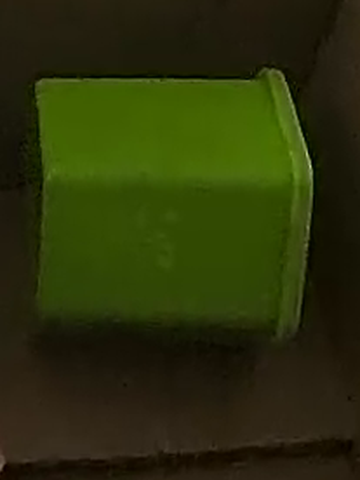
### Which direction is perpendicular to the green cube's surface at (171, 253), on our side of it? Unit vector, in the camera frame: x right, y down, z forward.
[0.22, 0.29, -0.93]

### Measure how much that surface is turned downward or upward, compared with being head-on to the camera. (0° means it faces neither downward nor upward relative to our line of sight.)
Down by 18°.

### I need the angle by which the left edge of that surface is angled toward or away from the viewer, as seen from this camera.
Toward by 13°.

